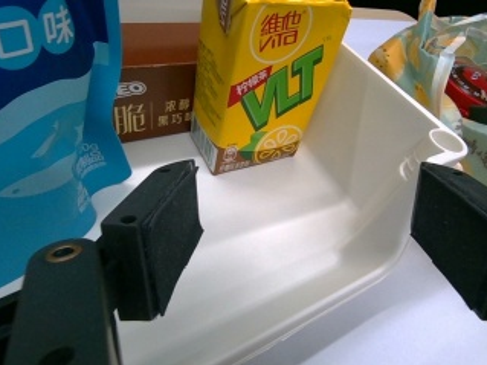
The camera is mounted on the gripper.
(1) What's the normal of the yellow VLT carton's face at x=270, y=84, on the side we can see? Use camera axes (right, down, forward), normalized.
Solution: x=0.45, y=0.70, z=-0.55
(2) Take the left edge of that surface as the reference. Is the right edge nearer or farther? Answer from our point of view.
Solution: farther
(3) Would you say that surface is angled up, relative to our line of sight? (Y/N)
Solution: N
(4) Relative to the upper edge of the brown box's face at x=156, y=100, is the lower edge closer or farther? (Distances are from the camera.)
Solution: farther
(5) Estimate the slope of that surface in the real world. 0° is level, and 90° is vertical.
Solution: 89°
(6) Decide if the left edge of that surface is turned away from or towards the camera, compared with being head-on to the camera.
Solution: towards
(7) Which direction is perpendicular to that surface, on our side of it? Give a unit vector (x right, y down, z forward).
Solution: x=0.45, y=0.71, z=-0.54
